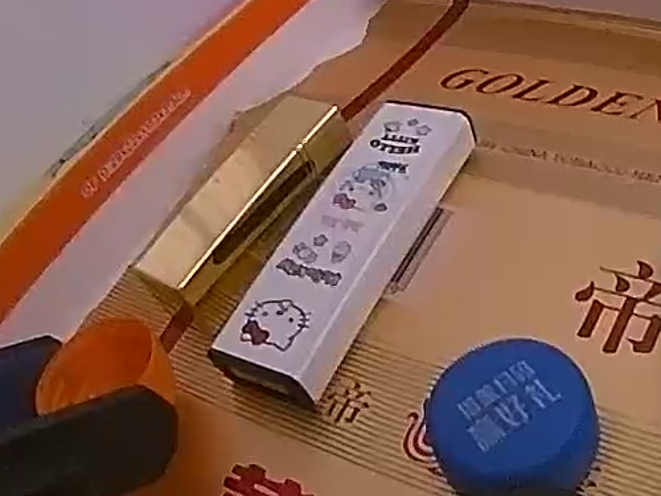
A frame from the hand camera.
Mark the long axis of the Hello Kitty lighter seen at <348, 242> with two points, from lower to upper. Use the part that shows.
<253, 387> and <449, 102>
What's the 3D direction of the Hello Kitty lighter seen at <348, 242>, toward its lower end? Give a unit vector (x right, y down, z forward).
(-0.52, 0.74, -0.43)
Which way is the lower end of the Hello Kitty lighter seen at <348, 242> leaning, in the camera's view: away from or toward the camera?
toward
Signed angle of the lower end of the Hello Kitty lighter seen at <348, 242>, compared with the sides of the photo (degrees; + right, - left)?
-35
